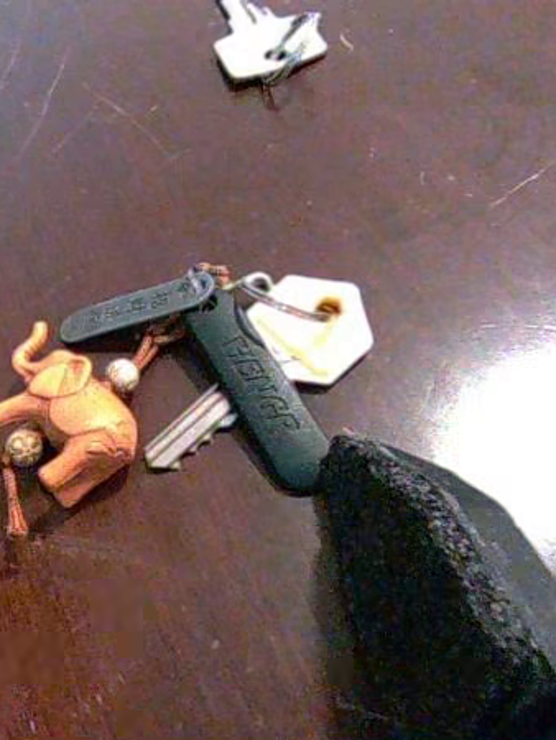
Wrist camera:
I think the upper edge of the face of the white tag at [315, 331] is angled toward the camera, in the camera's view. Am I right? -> no
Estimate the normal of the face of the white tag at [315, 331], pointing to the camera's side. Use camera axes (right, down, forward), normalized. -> x=-0.02, y=-0.49, z=-0.87
